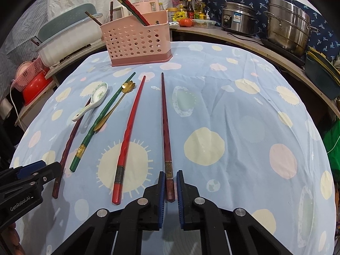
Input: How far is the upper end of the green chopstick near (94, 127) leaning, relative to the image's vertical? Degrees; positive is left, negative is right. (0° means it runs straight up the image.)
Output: -31
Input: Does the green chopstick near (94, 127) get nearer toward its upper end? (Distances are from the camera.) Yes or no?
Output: no
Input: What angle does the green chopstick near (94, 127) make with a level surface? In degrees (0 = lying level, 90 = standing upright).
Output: 1 degree
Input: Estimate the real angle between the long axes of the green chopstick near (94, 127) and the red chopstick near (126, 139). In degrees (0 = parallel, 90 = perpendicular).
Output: 11 degrees
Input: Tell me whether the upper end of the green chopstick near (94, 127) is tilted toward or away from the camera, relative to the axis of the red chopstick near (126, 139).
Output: toward the camera
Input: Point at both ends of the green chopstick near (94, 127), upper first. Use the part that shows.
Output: (122, 86) and (71, 171)
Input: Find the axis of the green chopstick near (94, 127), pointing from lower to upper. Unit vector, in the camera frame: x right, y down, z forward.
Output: [0.19, -0.75, 0.64]
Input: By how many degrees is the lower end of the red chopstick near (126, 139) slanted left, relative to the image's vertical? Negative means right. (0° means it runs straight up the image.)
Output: 13
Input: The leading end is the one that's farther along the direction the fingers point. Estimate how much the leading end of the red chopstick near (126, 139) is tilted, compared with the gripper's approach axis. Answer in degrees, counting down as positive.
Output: -40
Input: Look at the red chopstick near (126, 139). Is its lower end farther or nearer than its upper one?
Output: nearer
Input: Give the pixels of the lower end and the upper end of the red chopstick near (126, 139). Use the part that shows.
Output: (116, 204) and (144, 75)
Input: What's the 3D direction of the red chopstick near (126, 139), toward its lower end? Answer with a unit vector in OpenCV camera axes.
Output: [0.00, 0.75, -0.66]
